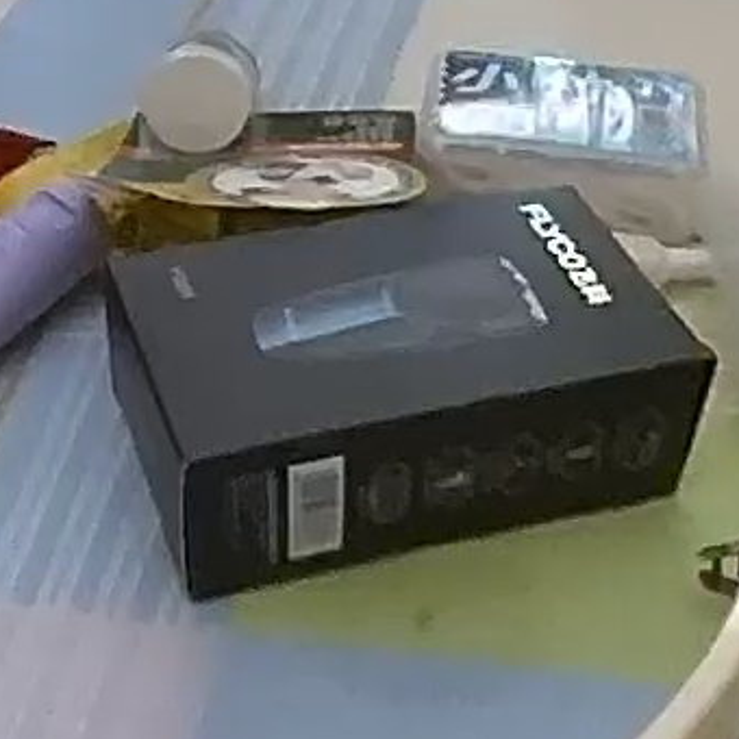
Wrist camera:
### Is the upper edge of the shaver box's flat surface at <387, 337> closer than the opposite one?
no

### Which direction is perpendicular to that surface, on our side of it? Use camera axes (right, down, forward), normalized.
x=0.04, y=-0.76, z=-0.65

